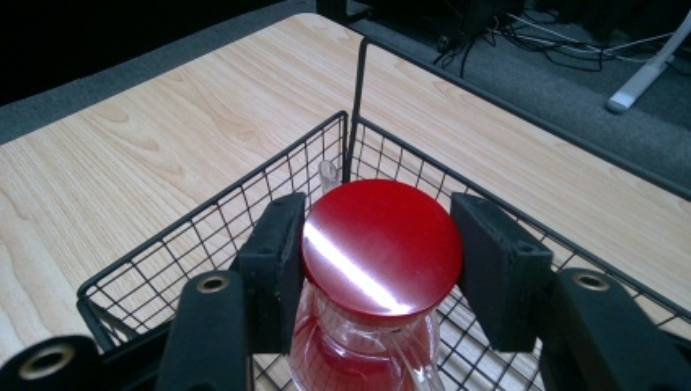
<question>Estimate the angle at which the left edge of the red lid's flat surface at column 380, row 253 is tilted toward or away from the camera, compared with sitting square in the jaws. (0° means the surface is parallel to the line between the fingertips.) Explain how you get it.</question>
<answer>Normal (right, down, forward): x=0.05, y=-0.63, z=-0.77
Line between the fingertips: x=1.00, y=0.01, z=0.01
Result: toward the camera by 2 degrees</answer>
